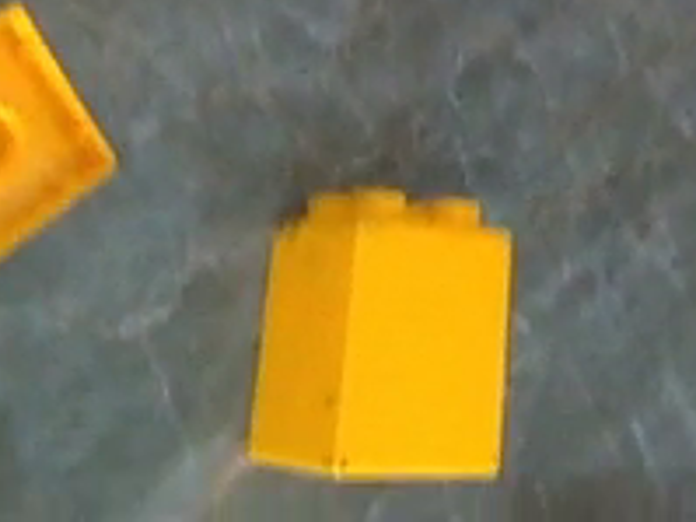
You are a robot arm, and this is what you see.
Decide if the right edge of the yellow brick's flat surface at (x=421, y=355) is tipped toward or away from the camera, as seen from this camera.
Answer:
Away.
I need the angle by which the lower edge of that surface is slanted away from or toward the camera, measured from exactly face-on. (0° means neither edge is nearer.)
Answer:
3° away.
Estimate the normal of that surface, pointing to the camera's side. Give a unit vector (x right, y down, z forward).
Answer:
(0.46, 0.00, -0.89)
